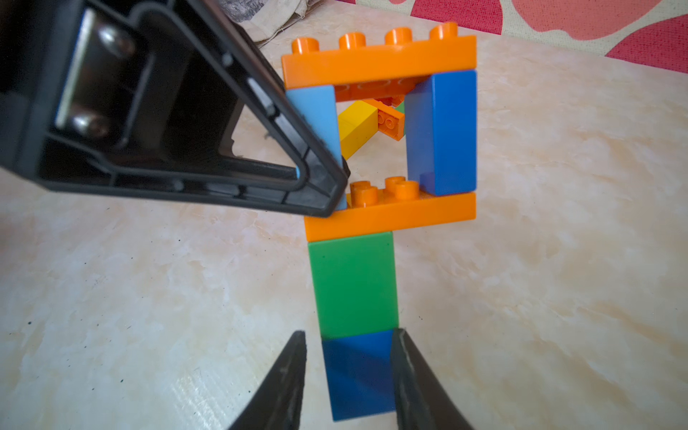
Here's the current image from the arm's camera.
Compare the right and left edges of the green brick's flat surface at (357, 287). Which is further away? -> Right.
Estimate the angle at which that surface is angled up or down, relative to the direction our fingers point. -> Up by 15 degrees.
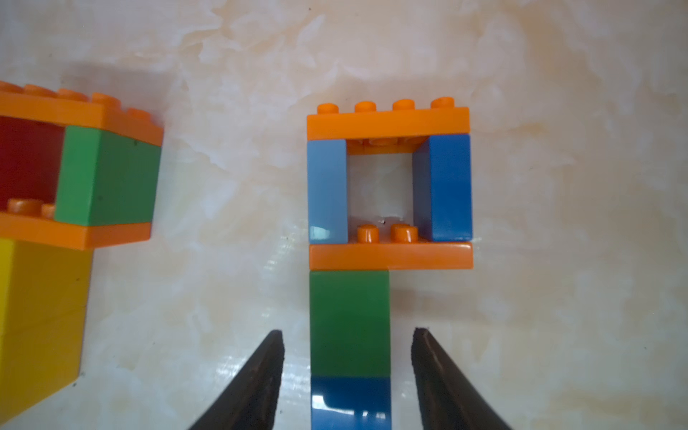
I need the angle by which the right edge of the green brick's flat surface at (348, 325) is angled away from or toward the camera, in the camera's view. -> Toward by 1 degree.
